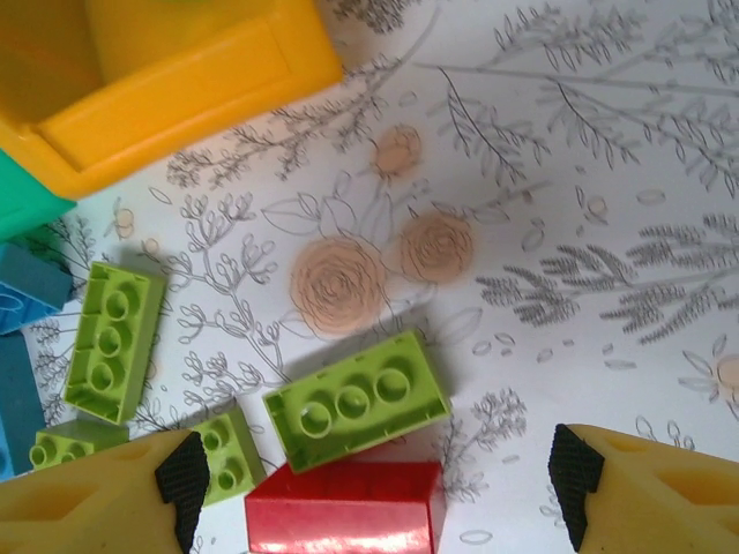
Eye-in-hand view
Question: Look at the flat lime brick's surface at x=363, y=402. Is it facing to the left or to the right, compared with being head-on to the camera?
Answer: To the left

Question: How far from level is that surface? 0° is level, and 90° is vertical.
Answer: 4 degrees

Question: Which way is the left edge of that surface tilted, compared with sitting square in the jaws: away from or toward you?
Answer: Away from me

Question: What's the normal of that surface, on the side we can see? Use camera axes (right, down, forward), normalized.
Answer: (-0.29, -0.08, -0.95)

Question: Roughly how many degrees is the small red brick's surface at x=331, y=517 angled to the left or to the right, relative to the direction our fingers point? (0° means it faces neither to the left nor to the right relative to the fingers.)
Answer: To the left by 17 degrees

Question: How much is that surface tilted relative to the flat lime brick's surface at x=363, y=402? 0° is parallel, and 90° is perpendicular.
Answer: 3 degrees

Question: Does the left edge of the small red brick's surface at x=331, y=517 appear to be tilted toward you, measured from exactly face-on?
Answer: Nope

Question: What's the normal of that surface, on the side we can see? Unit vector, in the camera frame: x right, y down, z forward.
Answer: (-0.28, -0.02, -0.96)

